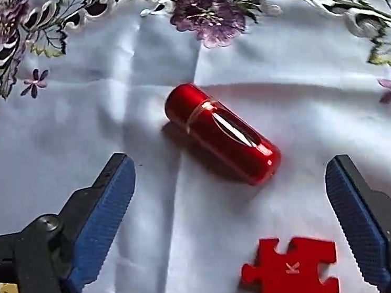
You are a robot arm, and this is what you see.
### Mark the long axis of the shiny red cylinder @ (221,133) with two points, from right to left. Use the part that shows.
(272,174) and (171,91)

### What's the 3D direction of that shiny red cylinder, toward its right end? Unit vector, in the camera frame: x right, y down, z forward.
[0.71, 0.63, -0.32]

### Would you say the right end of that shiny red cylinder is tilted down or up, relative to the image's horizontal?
Down.

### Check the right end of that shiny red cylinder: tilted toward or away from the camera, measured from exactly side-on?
Toward the camera.

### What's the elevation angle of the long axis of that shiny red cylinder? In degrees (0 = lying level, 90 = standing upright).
4°.

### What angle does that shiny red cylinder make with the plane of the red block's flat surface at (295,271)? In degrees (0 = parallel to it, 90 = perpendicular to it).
4°.

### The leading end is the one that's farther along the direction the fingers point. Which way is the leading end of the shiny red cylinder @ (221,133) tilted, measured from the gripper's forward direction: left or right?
Left.

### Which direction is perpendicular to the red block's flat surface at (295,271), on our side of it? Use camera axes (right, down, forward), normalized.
[-0.21, -0.35, -0.91]

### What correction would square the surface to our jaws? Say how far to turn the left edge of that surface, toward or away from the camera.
Turn it 7° toward the camera.

